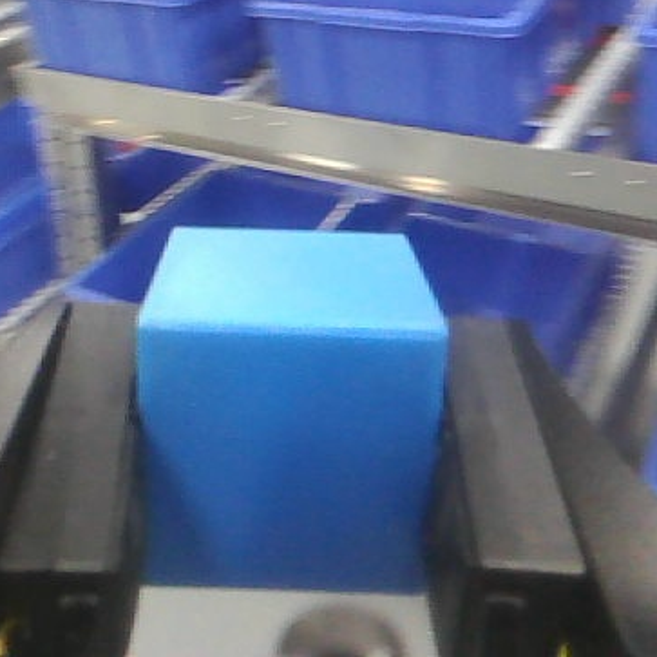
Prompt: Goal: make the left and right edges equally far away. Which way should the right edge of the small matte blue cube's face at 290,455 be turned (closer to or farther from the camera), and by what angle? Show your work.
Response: Normal (right, down, forward): (0.07, 0.56, -0.82)
Result: Turn it closer to the camera by 2 degrees

